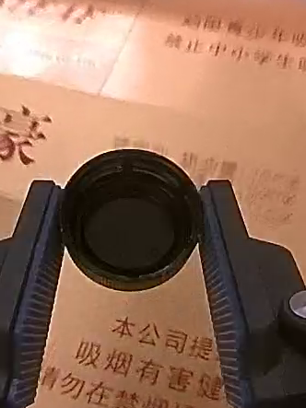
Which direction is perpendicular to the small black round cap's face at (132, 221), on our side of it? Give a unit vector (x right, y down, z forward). (-0.01, 0.05, -1.00)
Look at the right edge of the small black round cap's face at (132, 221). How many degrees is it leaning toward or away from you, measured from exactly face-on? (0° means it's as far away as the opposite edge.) 3° toward
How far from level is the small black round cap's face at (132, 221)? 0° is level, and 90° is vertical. 29°
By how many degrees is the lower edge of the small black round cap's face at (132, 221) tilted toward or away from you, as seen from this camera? 5° away
